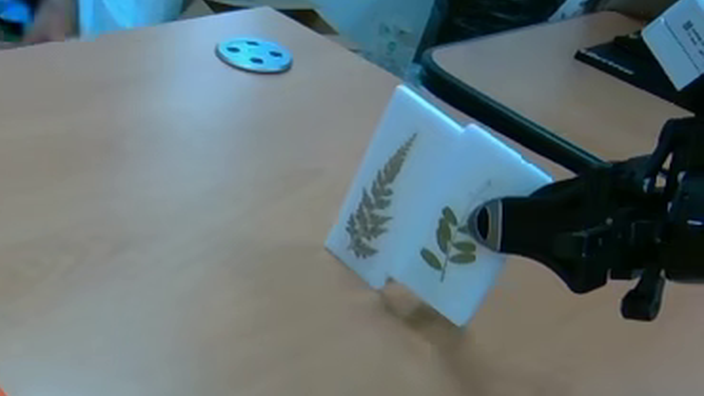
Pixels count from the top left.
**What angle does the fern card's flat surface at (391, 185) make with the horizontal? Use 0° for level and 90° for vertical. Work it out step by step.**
Normal (right, down, forward): (-0.63, 0.12, -0.76)
Up: (0.32, -0.82, -0.47)
Result: 87 deg

